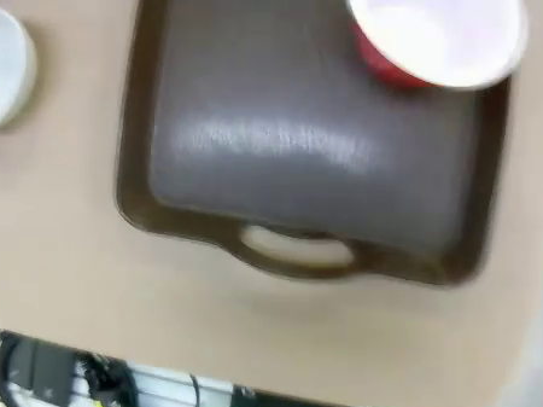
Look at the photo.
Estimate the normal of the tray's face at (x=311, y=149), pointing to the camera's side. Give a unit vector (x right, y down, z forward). x=-0.07, y=0.09, z=-0.99
